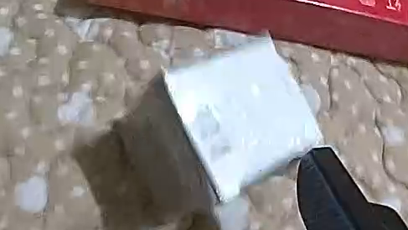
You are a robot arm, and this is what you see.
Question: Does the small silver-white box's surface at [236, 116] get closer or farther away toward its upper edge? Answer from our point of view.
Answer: Farther away

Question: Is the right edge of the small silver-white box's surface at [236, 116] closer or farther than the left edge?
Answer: Farther

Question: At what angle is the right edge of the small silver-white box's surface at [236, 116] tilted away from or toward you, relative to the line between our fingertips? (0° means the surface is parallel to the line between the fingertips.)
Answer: Away from me by 13 degrees

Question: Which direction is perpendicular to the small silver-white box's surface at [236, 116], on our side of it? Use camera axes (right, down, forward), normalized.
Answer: [0.35, -0.33, -0.88]

